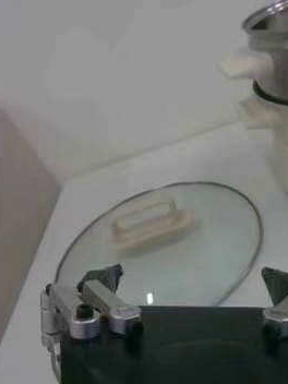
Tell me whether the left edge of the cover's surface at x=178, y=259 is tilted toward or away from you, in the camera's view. away from me
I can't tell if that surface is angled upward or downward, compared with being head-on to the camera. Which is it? upward
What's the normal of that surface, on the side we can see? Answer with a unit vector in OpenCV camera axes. x=-0.34, y=-0.79, z=-0.50
